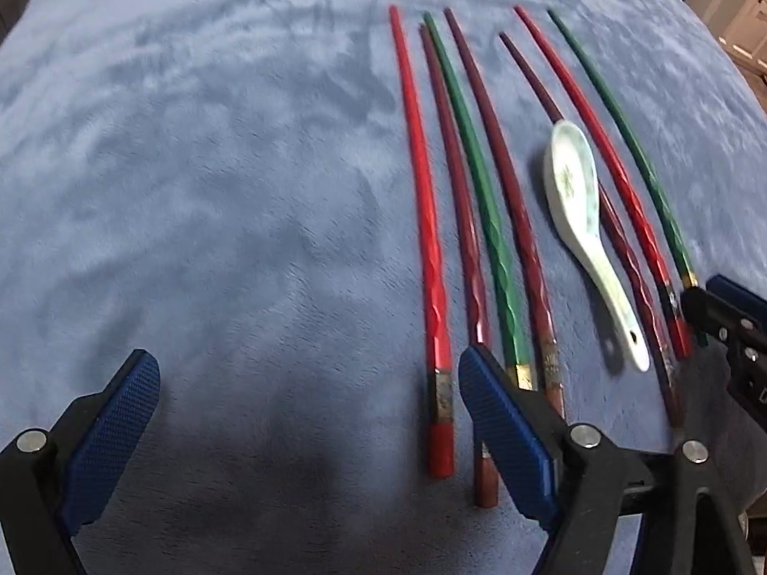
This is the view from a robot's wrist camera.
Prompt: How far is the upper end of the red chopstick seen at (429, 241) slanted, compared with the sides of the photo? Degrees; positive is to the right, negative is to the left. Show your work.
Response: Ends: upper (392, 5); lower (441, 478)
Result: -6

